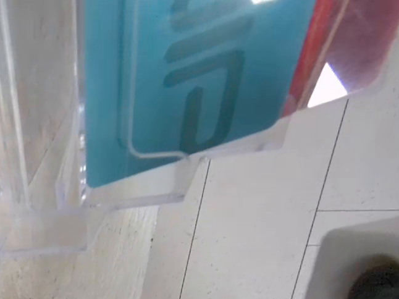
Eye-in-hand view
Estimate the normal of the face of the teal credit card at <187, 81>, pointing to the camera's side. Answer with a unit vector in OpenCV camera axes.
(0.46, 0.42, -0.78)
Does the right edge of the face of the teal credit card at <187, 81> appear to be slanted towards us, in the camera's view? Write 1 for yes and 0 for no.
0
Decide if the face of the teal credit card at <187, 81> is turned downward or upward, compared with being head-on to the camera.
down
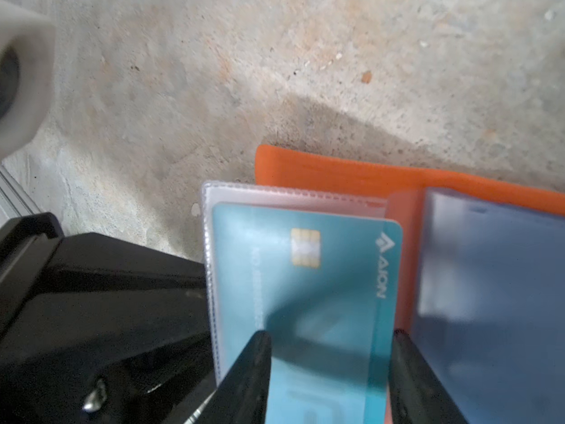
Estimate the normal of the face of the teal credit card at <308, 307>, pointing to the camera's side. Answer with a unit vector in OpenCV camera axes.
(-0.31, 0.37, -0.88)
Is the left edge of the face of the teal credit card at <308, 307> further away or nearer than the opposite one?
further away
